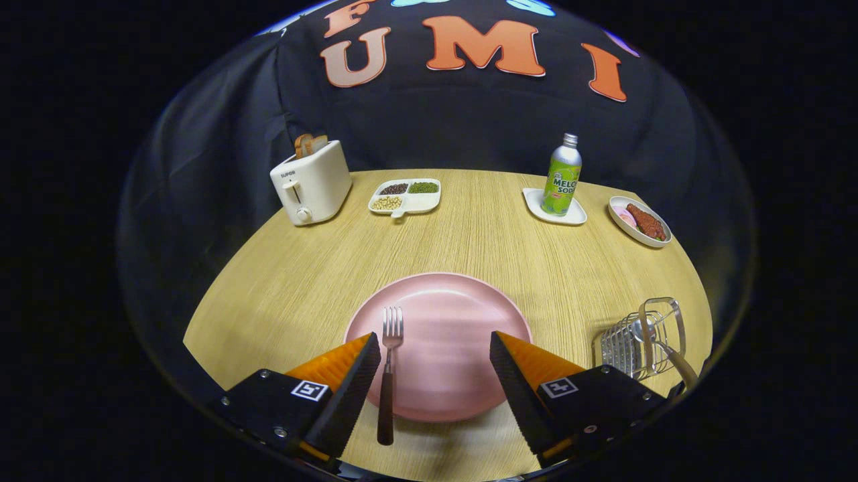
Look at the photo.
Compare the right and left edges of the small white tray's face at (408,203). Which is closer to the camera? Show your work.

Normal (right, down, forward): x=-0.08, y=-0.75, z=-0.66
Result: Right.

